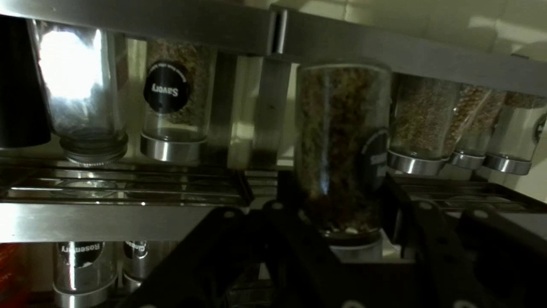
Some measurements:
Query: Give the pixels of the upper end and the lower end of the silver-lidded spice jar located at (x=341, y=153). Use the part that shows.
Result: (x=344, y=60) and (x=338, y=246)
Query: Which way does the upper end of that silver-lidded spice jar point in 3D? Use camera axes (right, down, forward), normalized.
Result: [0.01, -0.99, -0.11]
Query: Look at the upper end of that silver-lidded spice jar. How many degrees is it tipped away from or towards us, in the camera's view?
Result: 7° towards us.
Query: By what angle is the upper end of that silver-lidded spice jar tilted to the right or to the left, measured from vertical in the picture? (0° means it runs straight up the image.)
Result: 2° to the right.
